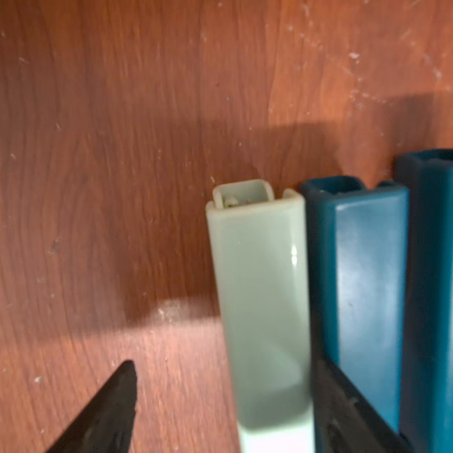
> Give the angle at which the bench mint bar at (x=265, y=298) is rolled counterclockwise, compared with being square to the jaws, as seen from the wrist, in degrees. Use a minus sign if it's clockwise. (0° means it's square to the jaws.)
6
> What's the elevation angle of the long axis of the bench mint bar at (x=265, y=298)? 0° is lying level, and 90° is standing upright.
0 degrees
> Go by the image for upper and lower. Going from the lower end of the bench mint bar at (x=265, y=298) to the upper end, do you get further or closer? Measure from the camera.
Closer
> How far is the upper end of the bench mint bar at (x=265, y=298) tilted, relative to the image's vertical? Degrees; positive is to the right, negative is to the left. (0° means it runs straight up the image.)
-4
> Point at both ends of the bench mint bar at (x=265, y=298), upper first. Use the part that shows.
(x=256, y=179) and (x=276, y=452)
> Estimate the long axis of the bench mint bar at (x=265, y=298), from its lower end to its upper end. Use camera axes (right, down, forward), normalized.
x=-0.10, y=-0.94, z=-0.31
